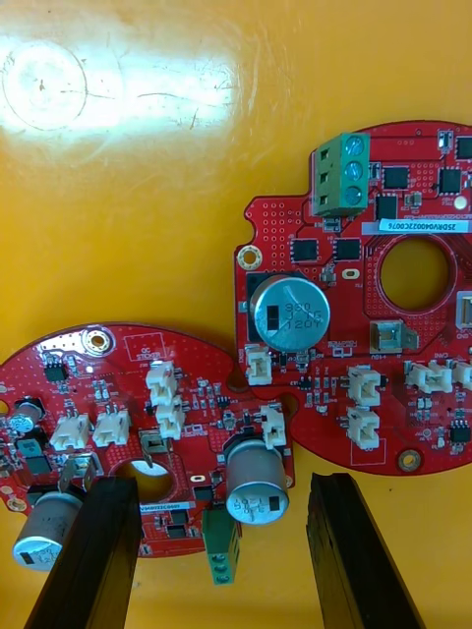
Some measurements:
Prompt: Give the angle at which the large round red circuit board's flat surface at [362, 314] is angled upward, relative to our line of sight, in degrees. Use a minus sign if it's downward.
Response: -8

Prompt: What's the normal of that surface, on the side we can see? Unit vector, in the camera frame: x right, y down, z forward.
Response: [0.03, 0.14, -0.99]

